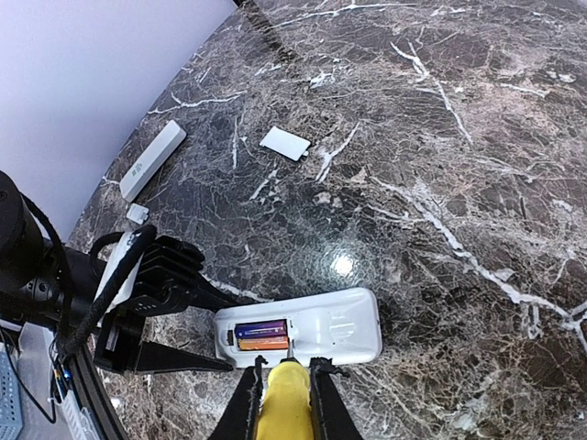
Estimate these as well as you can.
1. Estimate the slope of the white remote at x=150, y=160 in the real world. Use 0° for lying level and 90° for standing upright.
1 degree
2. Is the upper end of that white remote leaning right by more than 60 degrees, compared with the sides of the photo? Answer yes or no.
No
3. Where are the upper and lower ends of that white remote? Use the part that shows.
x=180, y=126 and x=122, y=196
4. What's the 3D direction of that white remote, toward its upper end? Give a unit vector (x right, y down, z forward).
(0.68, -0.73, -0.02)
